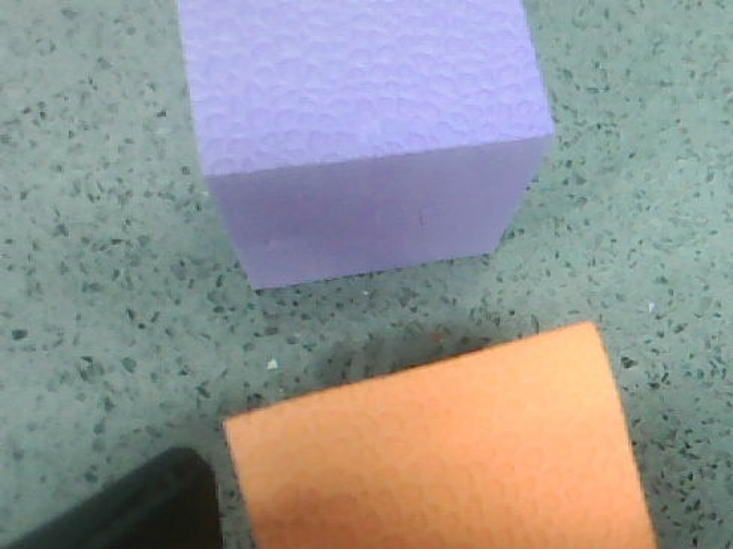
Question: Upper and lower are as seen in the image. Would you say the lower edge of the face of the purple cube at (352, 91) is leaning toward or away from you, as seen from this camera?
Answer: toward

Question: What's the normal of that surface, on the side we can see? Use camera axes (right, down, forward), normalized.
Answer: x=0.01, y=-0.33, z=-0.94

